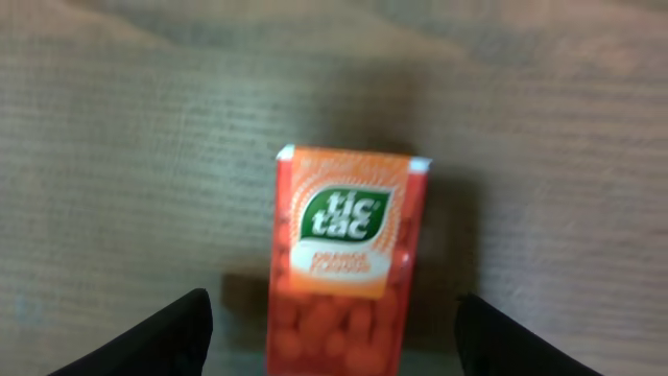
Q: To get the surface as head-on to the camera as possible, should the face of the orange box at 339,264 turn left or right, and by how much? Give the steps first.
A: Normal (right, down, forward): [-0.01, 0.12, -0.99]
Result: 0 degrees.
